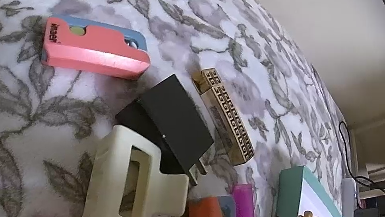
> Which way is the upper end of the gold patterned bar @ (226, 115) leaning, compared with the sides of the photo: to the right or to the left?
Left.
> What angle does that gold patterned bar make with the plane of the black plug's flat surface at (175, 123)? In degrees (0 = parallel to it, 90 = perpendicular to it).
6 deg.
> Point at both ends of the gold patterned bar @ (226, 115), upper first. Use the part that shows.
(201, 69) and (247, 162)
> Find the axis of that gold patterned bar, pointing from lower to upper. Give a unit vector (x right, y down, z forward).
(-0.47, -0.88, 0.08)
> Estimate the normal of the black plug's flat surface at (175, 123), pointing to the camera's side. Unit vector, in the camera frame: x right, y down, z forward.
(0.68, -0.30, -0.67)
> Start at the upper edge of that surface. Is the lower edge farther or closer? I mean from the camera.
Closer.
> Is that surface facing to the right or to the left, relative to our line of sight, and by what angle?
41 deg right.
